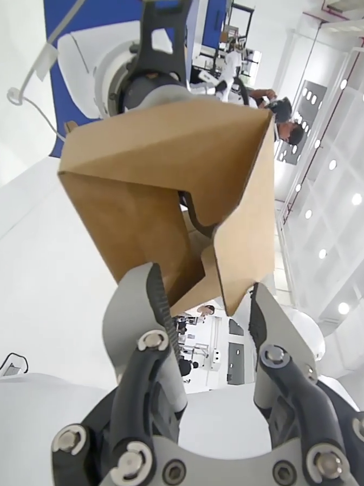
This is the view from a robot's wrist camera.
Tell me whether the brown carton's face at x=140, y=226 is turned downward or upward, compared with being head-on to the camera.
downward
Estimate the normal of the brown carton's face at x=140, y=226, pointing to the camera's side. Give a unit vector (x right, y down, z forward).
[0.23, 0.50, -0.84]
